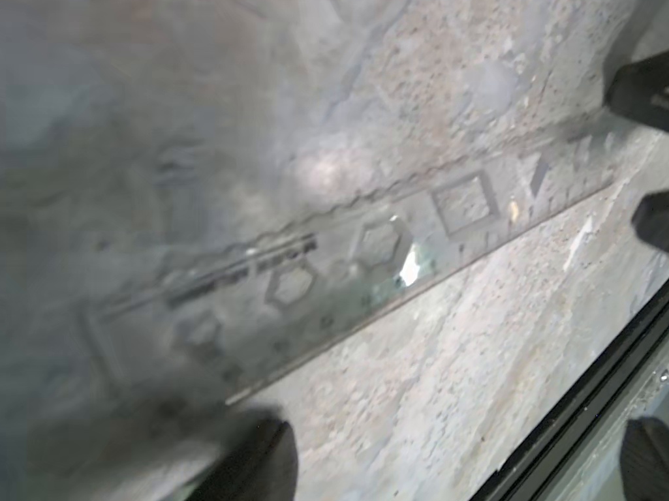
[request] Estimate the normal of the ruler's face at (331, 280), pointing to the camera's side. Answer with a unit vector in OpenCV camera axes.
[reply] (0.48, 0.42, -0.77)
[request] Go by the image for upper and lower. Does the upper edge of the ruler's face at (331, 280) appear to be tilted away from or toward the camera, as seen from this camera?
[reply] Toward
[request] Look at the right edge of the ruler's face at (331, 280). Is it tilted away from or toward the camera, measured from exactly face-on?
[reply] Away
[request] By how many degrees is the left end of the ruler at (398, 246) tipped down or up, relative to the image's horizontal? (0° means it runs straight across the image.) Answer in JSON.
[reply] {"direction": "down", "degrees": 27}
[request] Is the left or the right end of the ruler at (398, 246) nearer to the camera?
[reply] Left
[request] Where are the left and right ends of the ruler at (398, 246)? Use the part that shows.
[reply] (106, 394) and (634, 127)
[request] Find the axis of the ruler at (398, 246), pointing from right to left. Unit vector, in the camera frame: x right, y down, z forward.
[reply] (-0.87, 0.37, -0.33)
